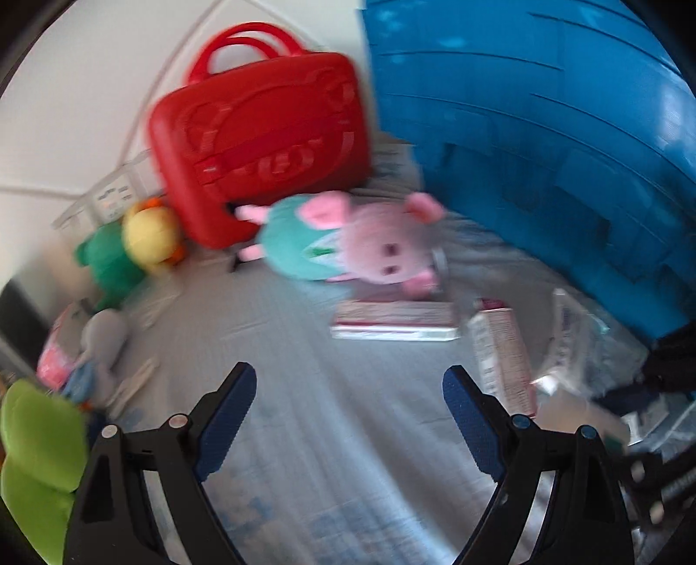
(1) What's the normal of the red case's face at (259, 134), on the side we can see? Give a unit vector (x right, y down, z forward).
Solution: (0.56, 0.49, -0.67)
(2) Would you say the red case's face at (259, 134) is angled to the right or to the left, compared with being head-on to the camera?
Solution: right
